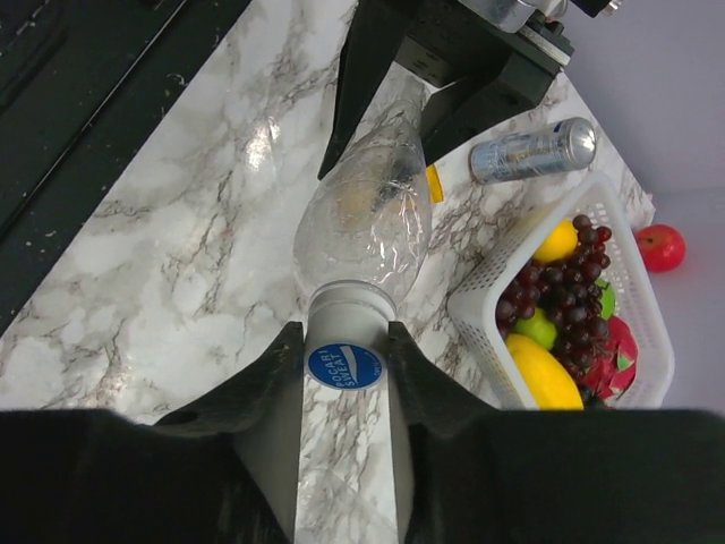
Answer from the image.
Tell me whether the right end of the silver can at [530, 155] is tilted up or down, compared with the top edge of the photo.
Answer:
up
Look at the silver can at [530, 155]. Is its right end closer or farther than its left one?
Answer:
closer
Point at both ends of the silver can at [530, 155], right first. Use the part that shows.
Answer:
[596, 141] and [470, 168]
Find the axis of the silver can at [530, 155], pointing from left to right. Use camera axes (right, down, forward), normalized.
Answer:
(0.55, 0.03, -0.83)
